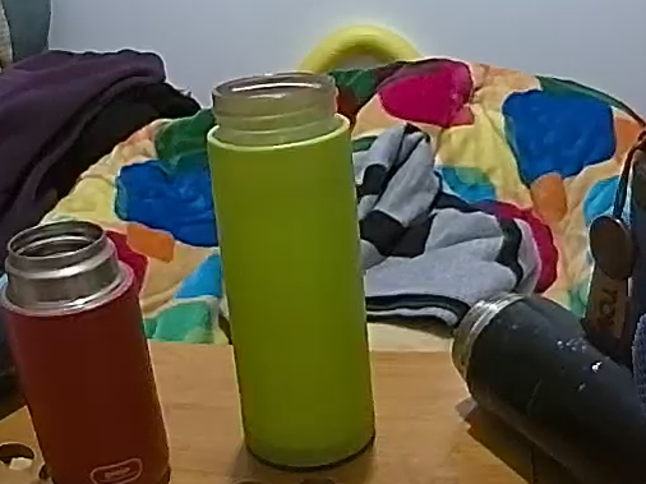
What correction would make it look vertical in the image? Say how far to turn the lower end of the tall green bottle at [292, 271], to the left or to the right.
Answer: turn it 6 degrees left
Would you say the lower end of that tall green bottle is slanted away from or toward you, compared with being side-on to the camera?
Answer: away
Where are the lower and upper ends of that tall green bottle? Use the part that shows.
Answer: [313, 467] and [272, 75]
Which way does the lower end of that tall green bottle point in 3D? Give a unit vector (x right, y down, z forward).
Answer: (0.08, 0.92, 0.37)
